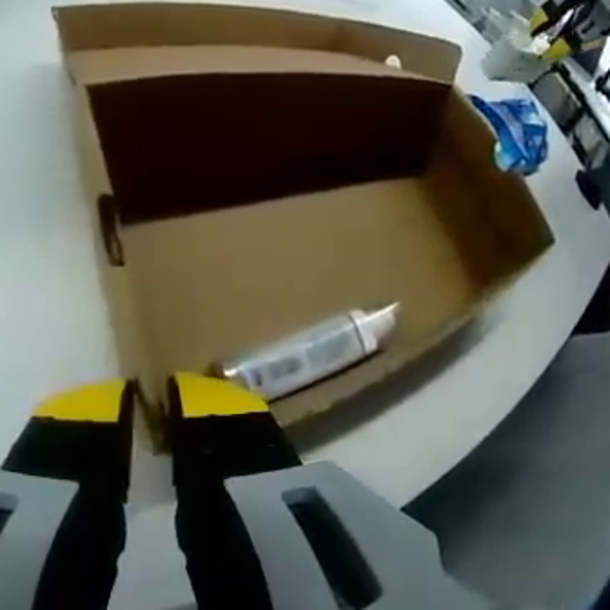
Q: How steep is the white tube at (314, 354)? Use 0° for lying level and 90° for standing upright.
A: 1 degree
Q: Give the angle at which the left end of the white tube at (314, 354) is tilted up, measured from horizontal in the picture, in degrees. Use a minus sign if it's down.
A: -22
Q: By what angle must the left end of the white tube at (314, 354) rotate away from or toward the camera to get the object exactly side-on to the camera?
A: Turn it away from the camera by 34 degrees
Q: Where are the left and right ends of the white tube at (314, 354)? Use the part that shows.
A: (224, 387) and (402, 313)
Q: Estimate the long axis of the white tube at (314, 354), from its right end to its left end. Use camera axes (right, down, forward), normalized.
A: (-0.80, 0.25, -0.54)
